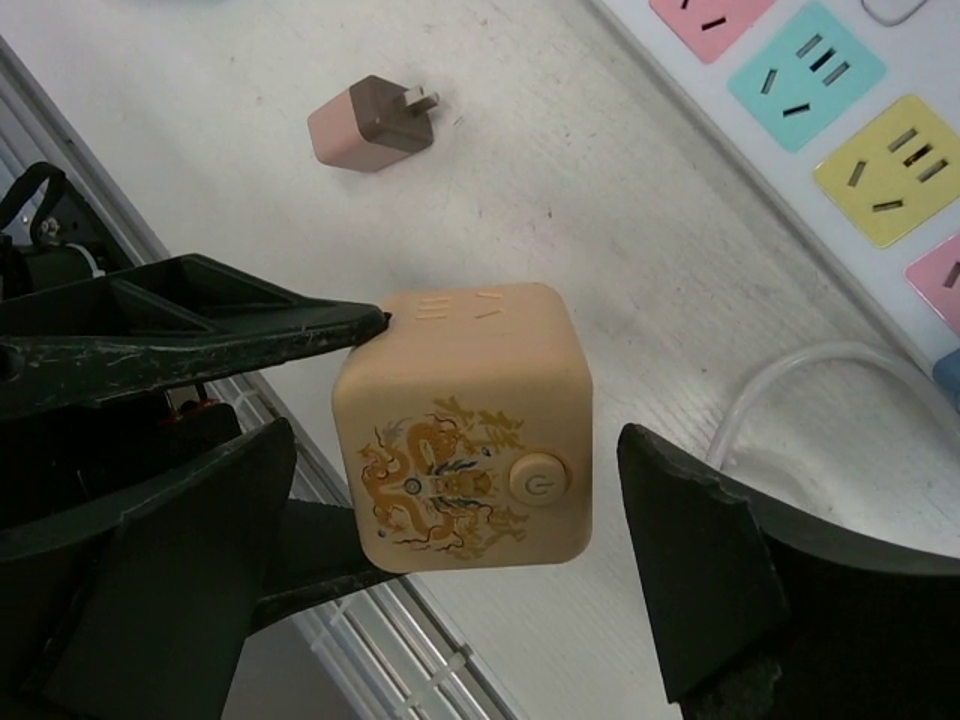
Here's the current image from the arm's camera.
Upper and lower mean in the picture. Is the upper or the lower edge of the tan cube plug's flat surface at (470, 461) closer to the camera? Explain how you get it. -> Normal (right, down, forward): [-0.02, 0.41, -0.91]
Result: the upper edge
